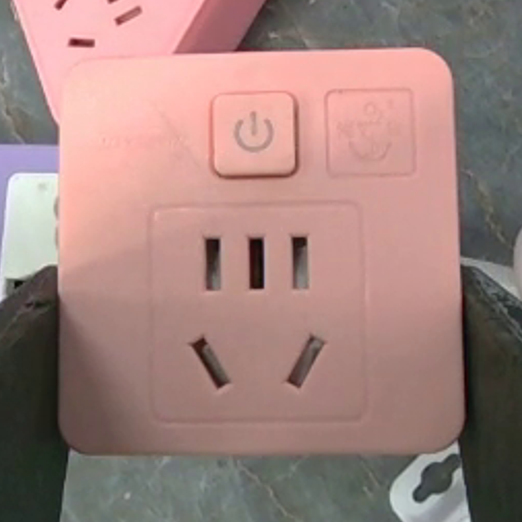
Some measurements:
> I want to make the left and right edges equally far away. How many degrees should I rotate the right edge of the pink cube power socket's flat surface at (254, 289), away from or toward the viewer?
turn it away from the viewer by 4°
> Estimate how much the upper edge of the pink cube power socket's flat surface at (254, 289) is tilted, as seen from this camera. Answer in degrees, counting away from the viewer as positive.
-2
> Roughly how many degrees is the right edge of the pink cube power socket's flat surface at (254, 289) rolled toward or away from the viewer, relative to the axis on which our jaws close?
toward by 2°
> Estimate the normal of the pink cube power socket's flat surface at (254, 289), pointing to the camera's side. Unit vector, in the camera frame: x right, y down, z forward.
[-0.06, 0.01, -1.00]
